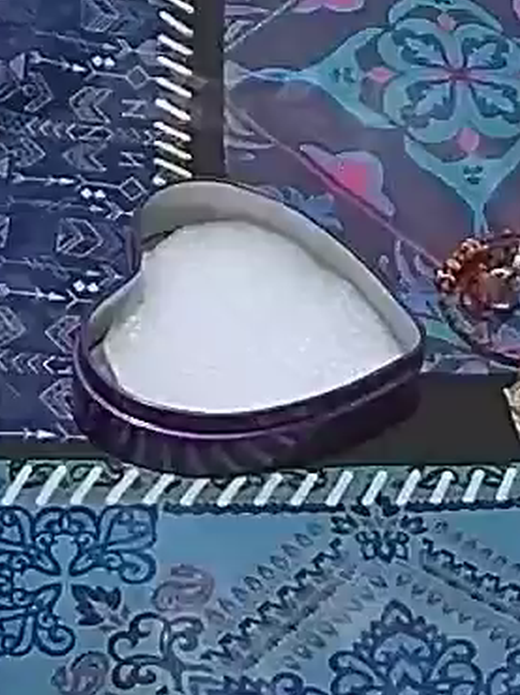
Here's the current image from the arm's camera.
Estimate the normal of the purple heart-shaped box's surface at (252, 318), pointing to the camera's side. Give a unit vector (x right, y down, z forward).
(0.08, -0.56, -0.82)
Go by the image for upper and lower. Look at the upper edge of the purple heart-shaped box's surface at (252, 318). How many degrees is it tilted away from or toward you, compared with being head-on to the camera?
36° away.
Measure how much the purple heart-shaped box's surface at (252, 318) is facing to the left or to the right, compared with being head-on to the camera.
5° right.
